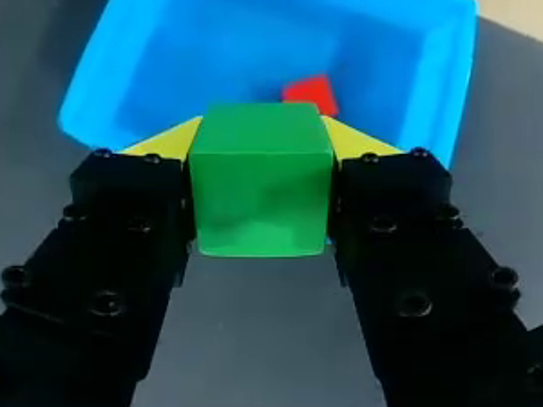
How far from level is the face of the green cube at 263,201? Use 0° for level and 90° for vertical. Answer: 25°.
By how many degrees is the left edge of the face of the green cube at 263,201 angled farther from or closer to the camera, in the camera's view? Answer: 2° closer.
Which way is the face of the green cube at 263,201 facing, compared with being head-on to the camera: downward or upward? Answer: Down.
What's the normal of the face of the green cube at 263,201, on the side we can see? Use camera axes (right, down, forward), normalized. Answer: (0.05, 0.56, -0.83)
